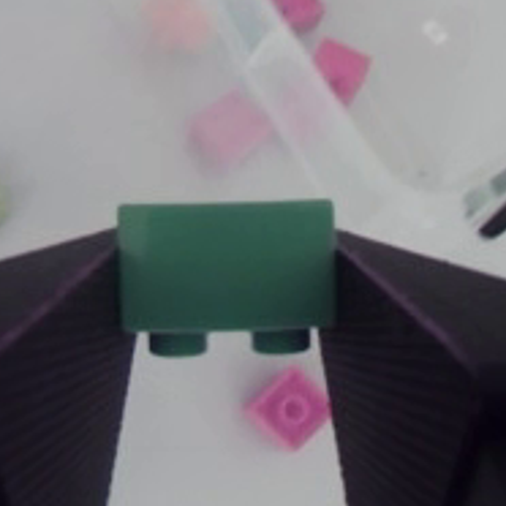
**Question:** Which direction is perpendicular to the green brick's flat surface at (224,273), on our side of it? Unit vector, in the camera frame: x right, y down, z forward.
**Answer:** (0.03, 0.11, -0.99)

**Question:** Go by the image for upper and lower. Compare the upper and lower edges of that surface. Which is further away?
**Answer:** lower

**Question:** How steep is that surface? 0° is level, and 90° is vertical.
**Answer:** 25°

